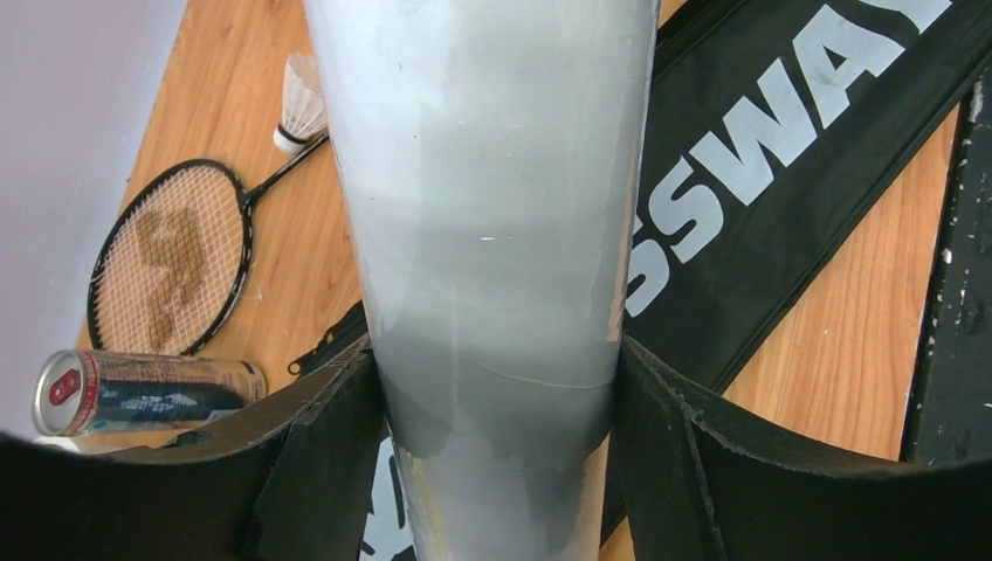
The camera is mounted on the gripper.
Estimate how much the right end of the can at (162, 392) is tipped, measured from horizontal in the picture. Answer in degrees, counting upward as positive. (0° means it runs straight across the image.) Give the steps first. Ends: right (266, 387); left (33, 400)
Result: 3
